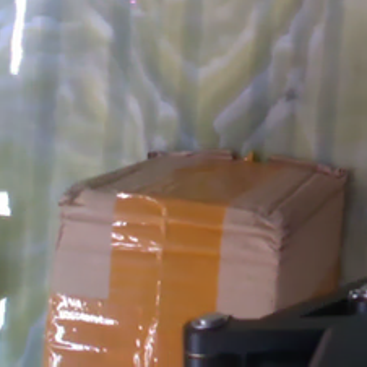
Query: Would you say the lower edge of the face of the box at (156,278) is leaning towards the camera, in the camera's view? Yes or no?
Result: No.
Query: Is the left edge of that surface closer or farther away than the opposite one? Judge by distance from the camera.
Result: Farther away.
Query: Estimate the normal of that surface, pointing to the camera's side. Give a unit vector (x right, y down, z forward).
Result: [-0.35, 0.18, -0.92]
